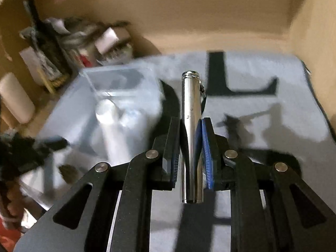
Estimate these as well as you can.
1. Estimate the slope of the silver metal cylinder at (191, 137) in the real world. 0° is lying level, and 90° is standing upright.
14°.
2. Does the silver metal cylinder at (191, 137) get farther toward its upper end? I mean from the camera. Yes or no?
Yes.
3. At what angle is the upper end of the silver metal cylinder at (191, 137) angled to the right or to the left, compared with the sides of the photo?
Left by 1°.
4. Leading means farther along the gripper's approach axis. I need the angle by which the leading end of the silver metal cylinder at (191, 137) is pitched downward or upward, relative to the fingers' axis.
Up by 40°.
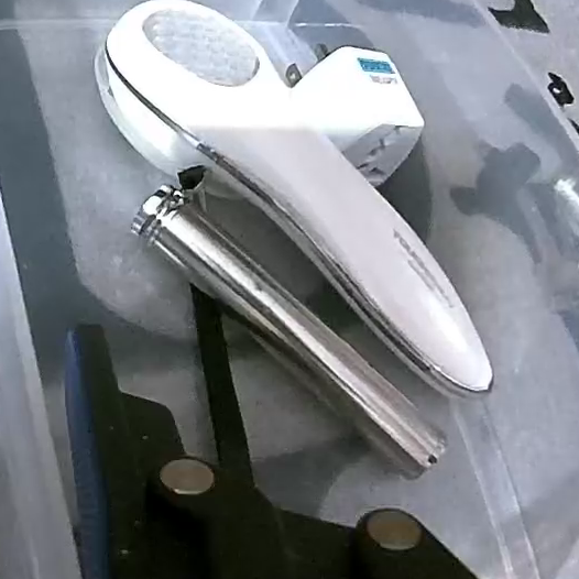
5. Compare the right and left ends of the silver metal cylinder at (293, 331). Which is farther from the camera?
Right.
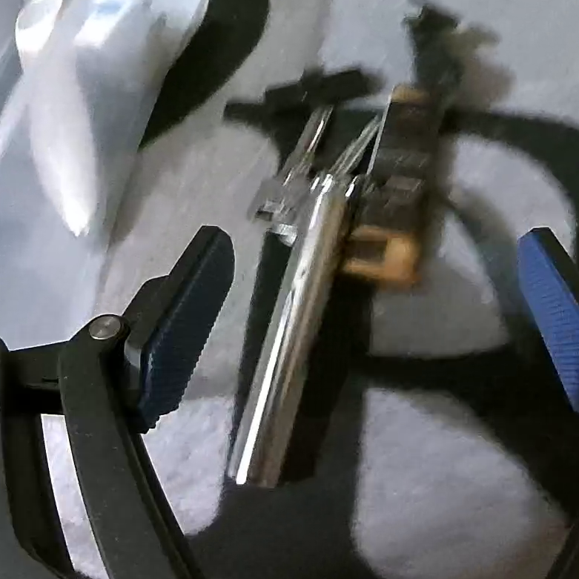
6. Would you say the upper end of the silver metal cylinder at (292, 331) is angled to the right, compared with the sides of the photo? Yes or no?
Yes.
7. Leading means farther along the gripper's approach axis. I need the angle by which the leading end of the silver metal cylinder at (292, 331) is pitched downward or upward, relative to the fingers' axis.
Up by 42°.
